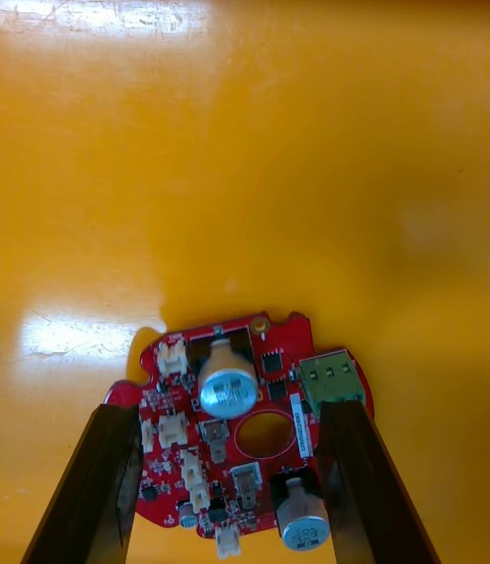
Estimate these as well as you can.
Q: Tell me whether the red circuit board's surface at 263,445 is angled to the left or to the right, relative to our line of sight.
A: right
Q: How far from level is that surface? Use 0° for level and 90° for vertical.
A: 8°
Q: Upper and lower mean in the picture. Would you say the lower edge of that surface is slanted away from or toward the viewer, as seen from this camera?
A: away
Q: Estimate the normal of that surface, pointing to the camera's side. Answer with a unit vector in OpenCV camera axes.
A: (0.08, 0.40, -0.91)
